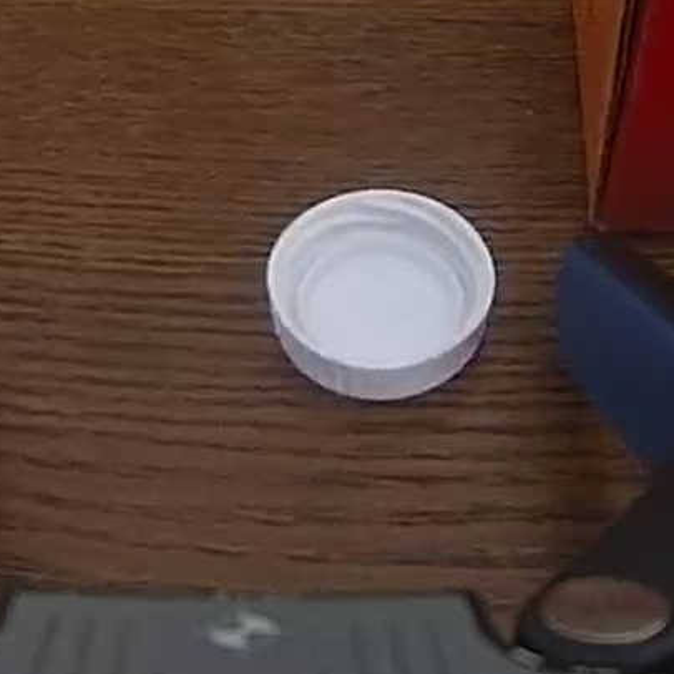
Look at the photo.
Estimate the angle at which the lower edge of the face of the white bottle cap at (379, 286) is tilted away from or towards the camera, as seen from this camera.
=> 33 degrees towards
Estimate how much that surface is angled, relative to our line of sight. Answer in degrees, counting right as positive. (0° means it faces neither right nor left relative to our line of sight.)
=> 3
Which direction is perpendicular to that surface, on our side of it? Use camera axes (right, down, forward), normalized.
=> (0.03, -0.51, -0.86)
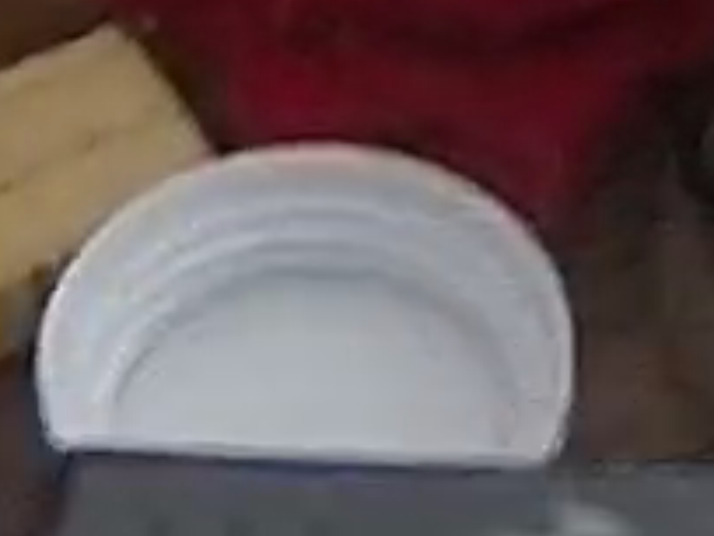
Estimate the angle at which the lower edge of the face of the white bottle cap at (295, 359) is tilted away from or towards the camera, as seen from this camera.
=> 30 degrees towards
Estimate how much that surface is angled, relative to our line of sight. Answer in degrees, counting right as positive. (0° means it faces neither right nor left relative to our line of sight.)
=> 1
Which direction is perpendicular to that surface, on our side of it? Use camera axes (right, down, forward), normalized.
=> (0.03, -0.53, -0.85)
